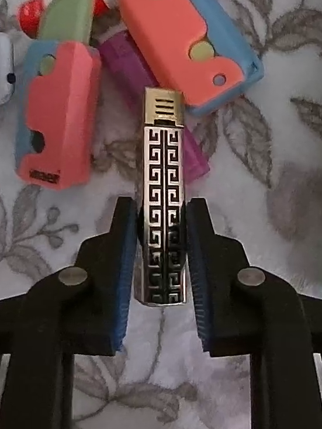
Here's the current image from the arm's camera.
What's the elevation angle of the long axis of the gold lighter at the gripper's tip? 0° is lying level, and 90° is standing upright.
6°.
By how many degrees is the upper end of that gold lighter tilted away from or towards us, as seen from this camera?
Away from us by 5°.
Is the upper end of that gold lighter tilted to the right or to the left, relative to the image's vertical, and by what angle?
To the right by 1°.
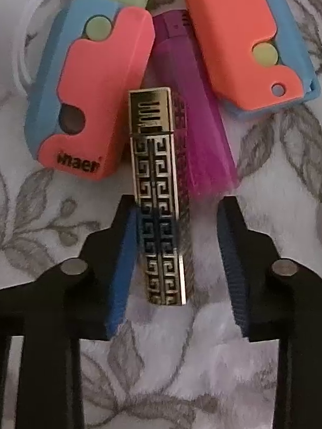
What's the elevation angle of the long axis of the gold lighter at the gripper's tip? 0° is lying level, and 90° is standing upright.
6°.
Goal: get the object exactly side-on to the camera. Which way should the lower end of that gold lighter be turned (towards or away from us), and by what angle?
Turn it towards us by 8°.
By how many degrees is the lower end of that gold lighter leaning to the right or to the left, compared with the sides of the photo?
To the right by 5°.
